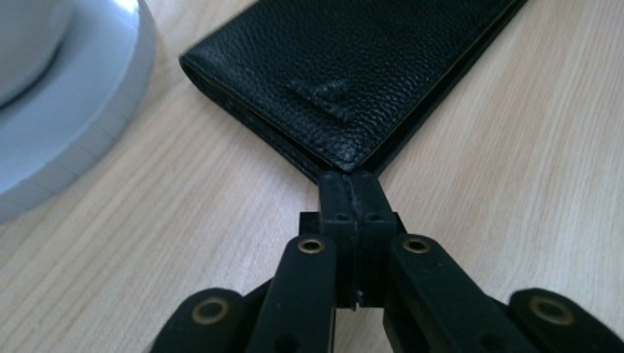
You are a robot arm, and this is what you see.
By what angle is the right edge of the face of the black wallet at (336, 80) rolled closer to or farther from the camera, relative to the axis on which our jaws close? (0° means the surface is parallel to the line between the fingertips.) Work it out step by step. Normal (right, down, forward): x=0.04, y=-0.38, z=-0.93
Line between the fingertips: x=1.00, y=0.00, z=0.00
Result: 3 deg farther from the camera
